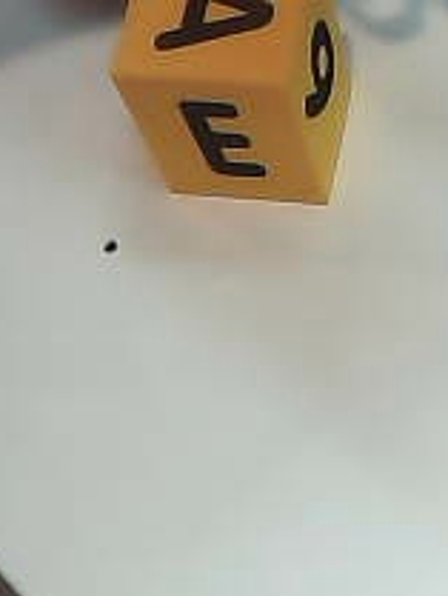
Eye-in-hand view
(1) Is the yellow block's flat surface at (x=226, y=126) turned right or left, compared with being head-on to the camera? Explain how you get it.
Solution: Normal (right, down, forward): [-0.23, 0.83, -0.51]
Result: left
